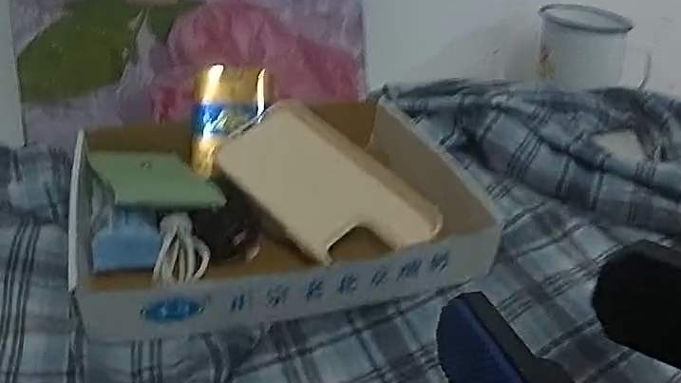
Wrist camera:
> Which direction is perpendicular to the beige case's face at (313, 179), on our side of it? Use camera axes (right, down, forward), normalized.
[0.04, -0.59, -0.81]
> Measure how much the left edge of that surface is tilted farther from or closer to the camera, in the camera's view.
0 degrees.
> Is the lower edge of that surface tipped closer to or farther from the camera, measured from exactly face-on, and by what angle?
Closer by 37 degrees.
